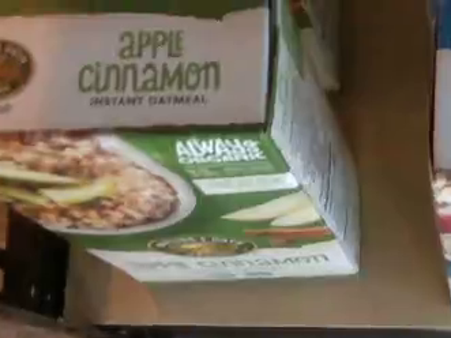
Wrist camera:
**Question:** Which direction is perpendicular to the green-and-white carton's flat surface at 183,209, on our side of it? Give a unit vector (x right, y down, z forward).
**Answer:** (-0.04, 0.93, -0.36)

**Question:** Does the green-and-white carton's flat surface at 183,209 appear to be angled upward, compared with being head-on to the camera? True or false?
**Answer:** False

